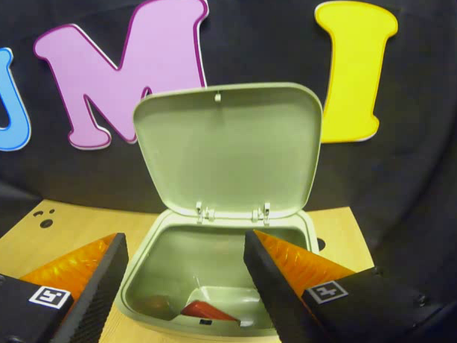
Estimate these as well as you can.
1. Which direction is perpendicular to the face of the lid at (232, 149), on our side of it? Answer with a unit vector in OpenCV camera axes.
(-0.13, 0.65, -0.75)
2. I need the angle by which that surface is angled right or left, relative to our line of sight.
left by 7 deg
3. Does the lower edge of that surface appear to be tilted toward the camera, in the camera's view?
nope
